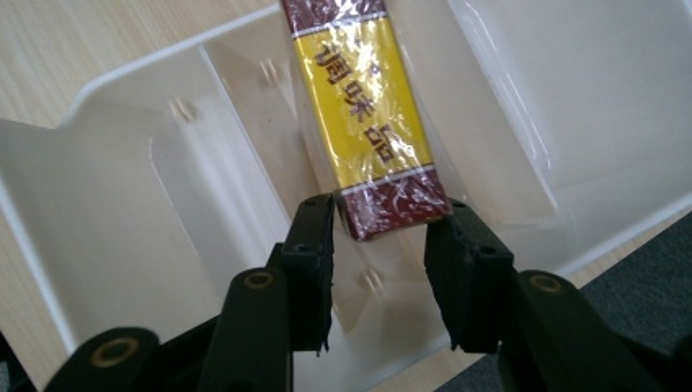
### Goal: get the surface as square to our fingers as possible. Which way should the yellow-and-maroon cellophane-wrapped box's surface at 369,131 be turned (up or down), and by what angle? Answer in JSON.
{"turn": "down", "degrees": 20}

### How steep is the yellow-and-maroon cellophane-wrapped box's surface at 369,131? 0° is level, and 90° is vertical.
2 degrees

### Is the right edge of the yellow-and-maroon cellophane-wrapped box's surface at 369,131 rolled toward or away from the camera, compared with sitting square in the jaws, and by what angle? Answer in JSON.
{"direction": "away", "degrees": 2}

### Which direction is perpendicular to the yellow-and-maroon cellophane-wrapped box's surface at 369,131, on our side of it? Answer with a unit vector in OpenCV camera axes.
[0.05, -0.04, -1.00]

